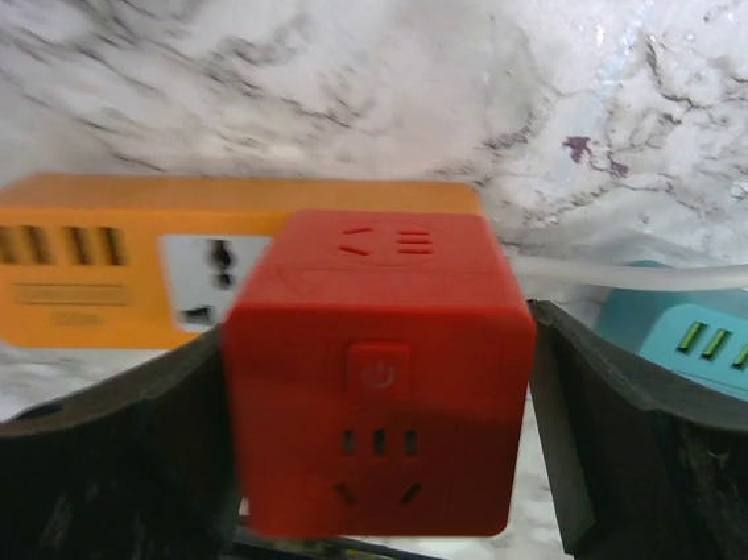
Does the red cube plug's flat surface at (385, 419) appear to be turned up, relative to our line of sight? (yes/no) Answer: No.
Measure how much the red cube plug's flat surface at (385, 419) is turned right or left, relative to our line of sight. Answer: 2° left.
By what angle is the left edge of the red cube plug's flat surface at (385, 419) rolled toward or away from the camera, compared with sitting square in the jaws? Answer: 3° toward.
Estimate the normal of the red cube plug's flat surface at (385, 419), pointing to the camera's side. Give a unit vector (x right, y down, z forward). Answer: x=-0.05, y=0.38, z=-0.92
